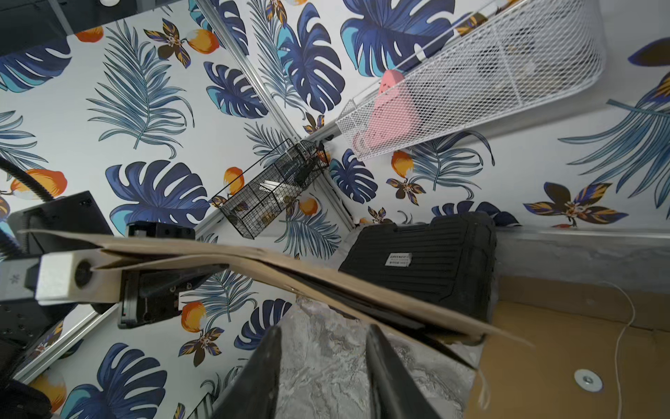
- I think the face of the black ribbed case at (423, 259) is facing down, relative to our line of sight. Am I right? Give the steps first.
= Normal (right, down, forward): x=-0.54, y=-0.77, z=-0.35
Result: nope
